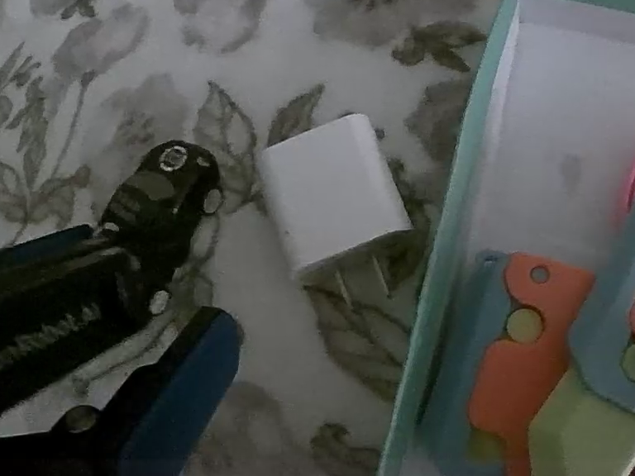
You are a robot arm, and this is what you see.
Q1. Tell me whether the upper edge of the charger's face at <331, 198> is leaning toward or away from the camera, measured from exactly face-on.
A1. away

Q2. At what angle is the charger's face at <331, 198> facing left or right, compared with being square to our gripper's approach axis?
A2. left by 1 degree

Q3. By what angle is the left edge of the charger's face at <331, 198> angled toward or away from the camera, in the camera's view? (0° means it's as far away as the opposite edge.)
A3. away by 13 degrees

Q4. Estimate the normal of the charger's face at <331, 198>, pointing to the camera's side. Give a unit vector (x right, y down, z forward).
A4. [-0.25, -0.24, -0.94]

